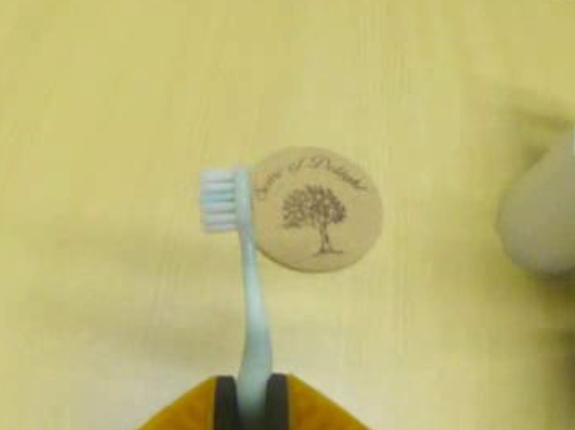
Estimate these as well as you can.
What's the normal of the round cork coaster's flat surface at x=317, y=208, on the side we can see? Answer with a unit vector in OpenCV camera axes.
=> (0.17, -0.45, -0.88)
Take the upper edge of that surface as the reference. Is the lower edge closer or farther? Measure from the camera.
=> Closer.
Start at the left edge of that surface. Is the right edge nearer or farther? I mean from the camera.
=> Farther.
